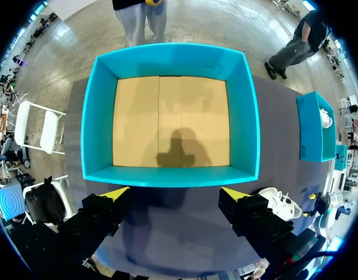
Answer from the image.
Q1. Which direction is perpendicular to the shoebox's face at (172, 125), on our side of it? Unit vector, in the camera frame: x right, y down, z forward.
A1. (0.03, -0.03, -1.00)

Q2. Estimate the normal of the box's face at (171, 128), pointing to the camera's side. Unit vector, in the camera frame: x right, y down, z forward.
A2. (0.03, -0.03, -1.00)

